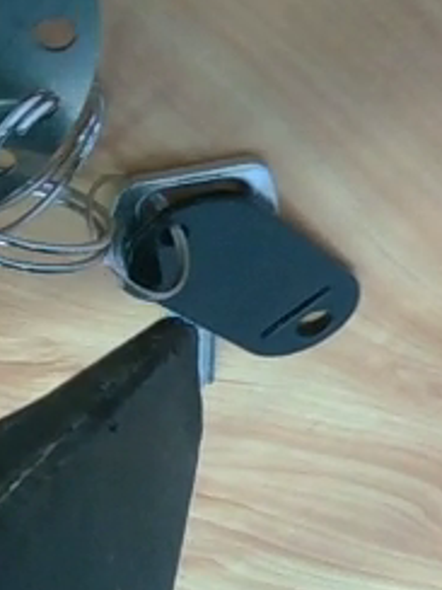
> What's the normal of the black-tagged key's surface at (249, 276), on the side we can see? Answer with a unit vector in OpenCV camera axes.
(0.31, 0.72, -0.62)
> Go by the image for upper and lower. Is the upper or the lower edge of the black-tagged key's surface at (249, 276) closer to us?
upper
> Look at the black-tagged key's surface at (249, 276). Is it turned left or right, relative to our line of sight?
right
